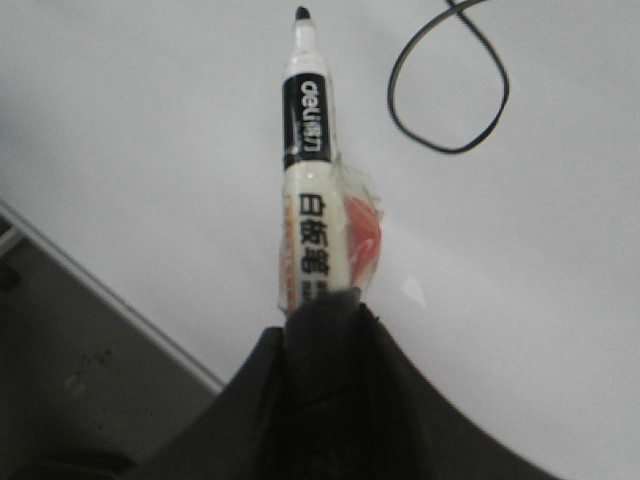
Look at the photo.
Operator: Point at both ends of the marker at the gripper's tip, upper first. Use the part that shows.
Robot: [304, 7] and [317, 311]
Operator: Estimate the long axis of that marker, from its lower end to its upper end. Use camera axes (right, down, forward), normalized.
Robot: x=-0.04, y=-0.94, z=0.34
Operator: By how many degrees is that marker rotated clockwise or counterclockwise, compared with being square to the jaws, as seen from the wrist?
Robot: counterclockwise by 2 deg
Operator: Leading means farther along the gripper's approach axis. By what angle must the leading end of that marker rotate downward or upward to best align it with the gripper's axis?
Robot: turn it downward by 49 deg
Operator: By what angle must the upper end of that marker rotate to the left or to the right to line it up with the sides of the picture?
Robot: turn it to the right by 2 deg
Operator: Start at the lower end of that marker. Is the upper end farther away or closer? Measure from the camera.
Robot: farther away
